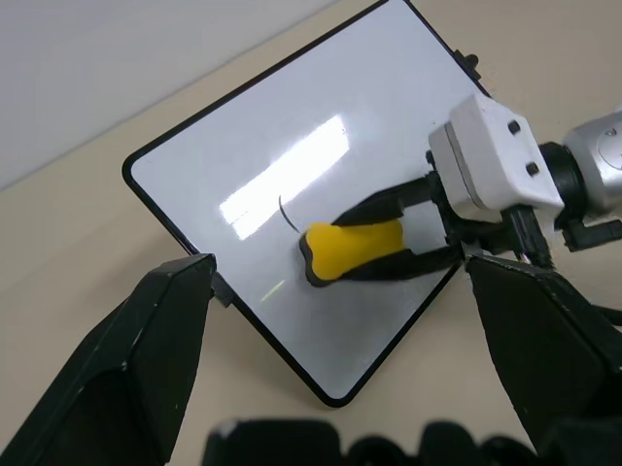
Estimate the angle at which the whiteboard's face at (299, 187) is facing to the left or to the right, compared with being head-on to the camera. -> to the right by 17°
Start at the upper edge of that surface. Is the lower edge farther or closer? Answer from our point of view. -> closer
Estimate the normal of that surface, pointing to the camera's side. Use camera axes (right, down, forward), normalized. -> [0.30, -0.23, -0.93]
